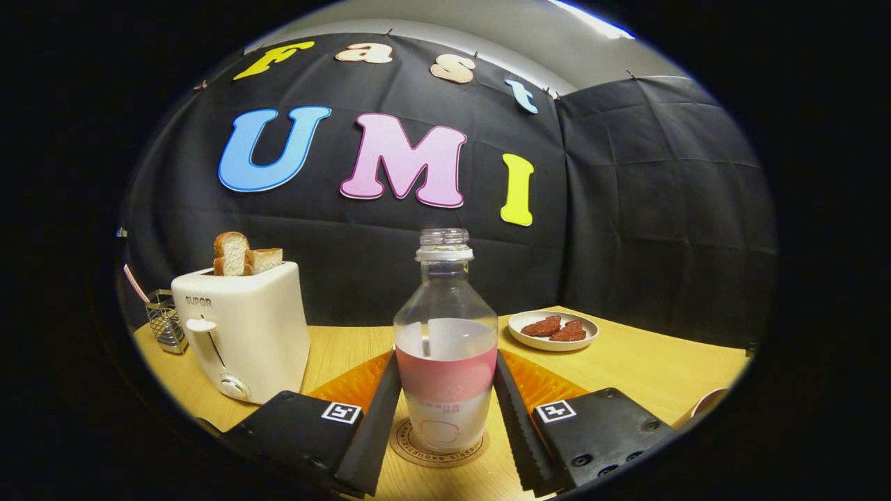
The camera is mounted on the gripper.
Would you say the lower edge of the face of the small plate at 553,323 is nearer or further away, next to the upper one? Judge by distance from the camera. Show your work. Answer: Normal (right, down, forward): x=0.02, y=-1.00, z=-0.06
Result: Nearer
